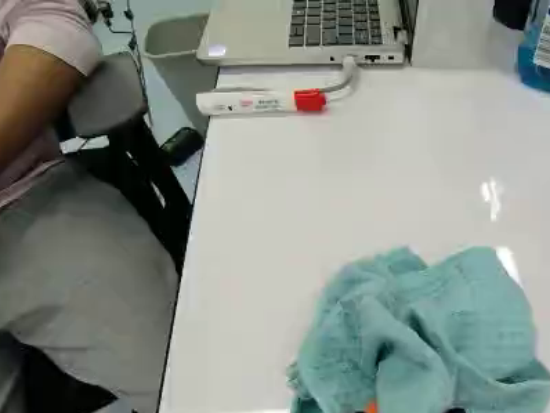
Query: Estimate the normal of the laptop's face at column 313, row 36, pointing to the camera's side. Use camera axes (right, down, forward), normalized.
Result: [-0.25, -0.68, -0.69]
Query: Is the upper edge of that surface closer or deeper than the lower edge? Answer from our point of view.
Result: Deeper
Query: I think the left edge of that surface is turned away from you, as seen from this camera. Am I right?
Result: Yep
